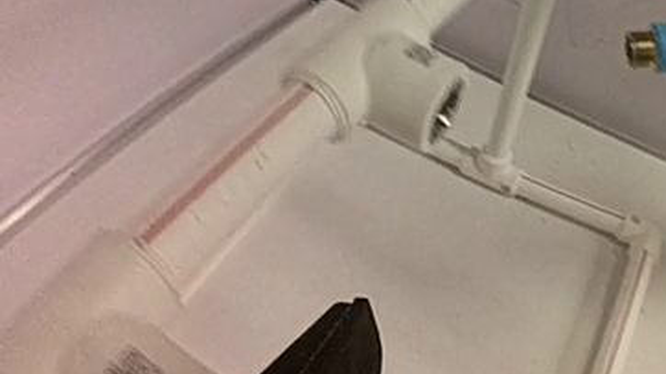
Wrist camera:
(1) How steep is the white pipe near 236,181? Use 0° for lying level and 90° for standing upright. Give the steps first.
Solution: Ends: left 154,264; right 320,100
Axis, right to left (right, down, forward): x=-0.60, y=0.66, z=-0.45
Up: x=-0.02, y=-0.62, z=-0.79
Result: 3 deg
